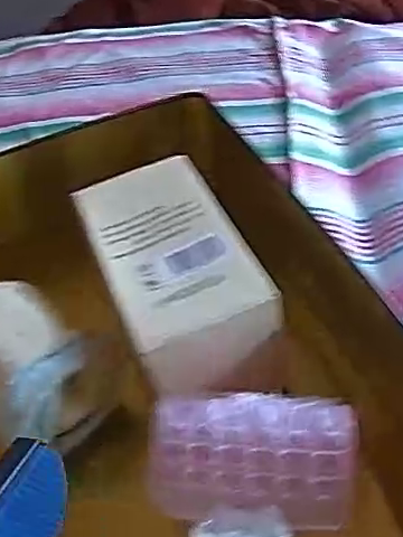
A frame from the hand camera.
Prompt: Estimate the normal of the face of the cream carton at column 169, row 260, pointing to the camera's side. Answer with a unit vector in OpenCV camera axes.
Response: x=-0.18, y=-0.68, z=-0.71

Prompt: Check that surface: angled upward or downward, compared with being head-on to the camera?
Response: Upward

